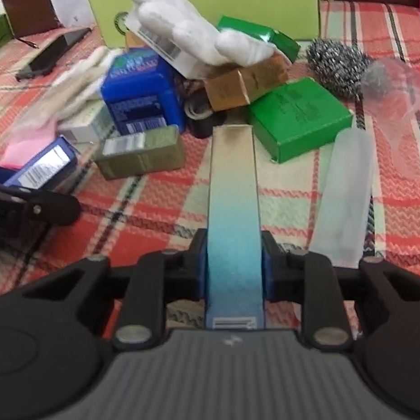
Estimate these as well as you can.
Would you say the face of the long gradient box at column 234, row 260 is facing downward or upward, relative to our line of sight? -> Up
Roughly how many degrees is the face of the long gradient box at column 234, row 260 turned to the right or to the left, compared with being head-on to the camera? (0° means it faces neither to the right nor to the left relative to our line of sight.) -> 6 degrees left
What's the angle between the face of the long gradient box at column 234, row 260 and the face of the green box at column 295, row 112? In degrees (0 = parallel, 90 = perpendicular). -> 2 degrees
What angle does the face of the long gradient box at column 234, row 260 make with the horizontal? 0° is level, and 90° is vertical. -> 4 degrees
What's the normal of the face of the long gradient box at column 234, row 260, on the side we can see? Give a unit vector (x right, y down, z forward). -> x=-0.15, y=-0.56, z=-0.81
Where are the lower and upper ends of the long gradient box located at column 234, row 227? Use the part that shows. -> column 234, row 329 and column 234, row 125
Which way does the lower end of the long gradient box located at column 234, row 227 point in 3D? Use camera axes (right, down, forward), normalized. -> x=-0.05, y=0.82, z=-0.58
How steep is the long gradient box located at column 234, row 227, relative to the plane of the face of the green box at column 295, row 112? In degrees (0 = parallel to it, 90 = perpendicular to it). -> 1 degree
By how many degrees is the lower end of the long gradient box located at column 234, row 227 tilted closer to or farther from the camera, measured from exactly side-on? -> 36 degrees closer
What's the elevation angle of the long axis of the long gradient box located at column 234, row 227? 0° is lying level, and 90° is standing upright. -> 2 degrees
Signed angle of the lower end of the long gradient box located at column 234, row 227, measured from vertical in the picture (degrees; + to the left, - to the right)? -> 0
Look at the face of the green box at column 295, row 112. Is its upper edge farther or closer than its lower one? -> Farther
